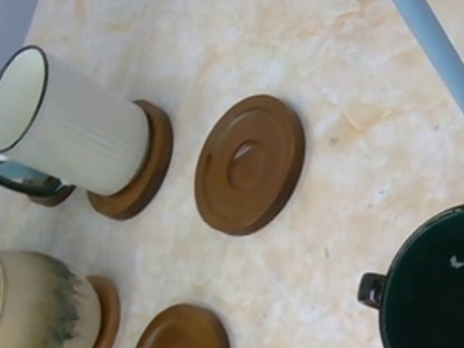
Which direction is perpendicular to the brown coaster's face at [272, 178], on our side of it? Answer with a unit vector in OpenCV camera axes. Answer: x=-0.73, y=-0.35, z=-0.58
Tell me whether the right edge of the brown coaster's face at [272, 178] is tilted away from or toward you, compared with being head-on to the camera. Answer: Toward me.
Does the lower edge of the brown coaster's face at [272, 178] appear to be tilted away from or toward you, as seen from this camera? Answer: Toward me.
